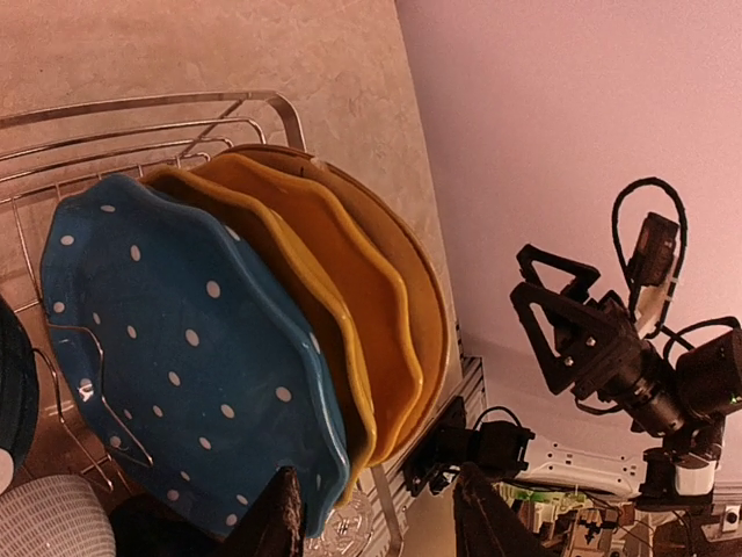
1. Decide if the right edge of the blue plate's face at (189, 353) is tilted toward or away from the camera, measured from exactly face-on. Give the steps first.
Normal (right, down, forward): [-0.35, 0.31, -0.88]
Result: Toward the camera.
